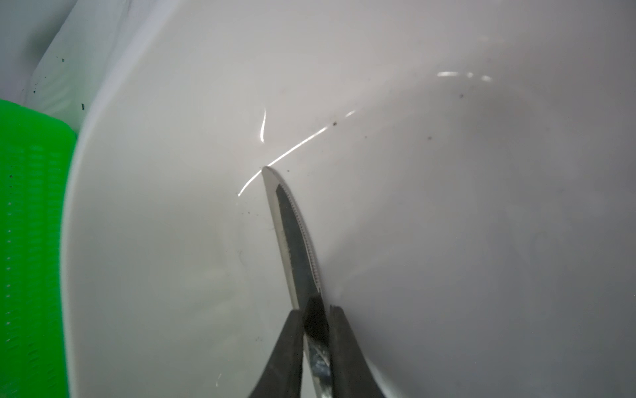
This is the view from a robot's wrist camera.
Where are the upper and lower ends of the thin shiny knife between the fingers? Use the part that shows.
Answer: (x=273, y=165) and (x=332, y=396)
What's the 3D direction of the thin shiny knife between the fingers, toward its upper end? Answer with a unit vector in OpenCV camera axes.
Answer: [-0.30, -0.93, 0.23]
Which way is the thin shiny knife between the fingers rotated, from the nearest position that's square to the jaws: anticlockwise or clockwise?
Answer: Anticlockwise.
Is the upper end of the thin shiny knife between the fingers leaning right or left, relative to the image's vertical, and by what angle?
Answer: 14° left.
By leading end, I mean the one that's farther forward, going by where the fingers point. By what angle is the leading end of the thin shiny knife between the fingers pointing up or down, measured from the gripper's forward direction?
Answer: 47° up.
